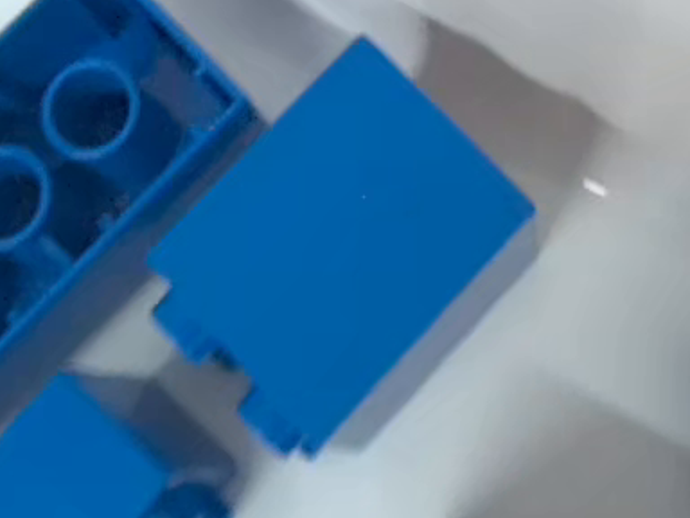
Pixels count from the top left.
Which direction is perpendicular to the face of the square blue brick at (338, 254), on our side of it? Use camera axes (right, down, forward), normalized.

x=-0.15, y=-0.15, z=-0.98

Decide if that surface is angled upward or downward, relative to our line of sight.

up

